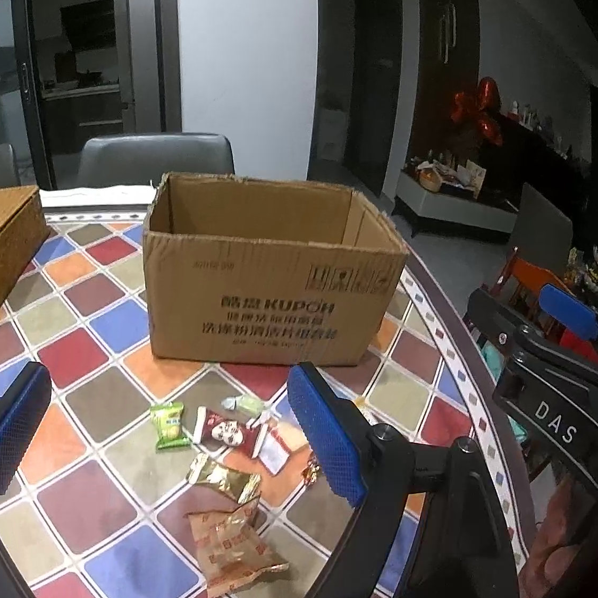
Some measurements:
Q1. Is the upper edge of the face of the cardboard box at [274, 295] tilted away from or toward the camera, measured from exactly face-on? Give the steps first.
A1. Normal (right, down, forward): (0.16, 0.66, -0.73)
Result: toward the camera

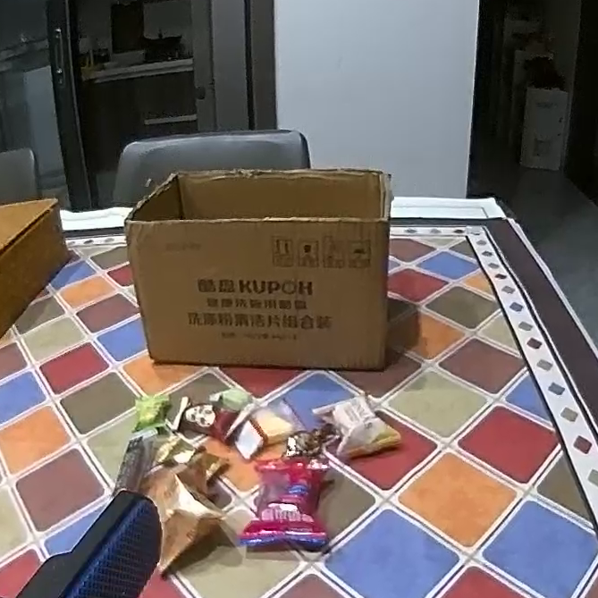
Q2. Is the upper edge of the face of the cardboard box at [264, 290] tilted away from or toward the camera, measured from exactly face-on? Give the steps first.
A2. Normal (right, down, forward): (-0.14, 0.50, -0.85)
Result: toward the camera

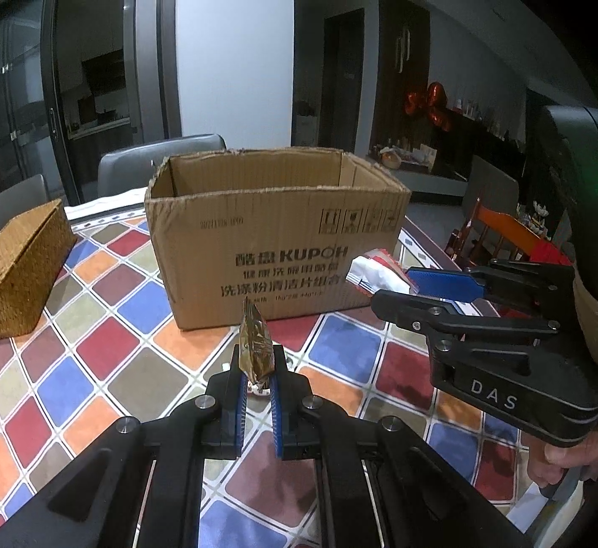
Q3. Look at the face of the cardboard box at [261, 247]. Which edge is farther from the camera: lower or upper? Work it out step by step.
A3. Normal (right, down, forward): (0.27, 0.65, -0.71)
Result: the lower edge

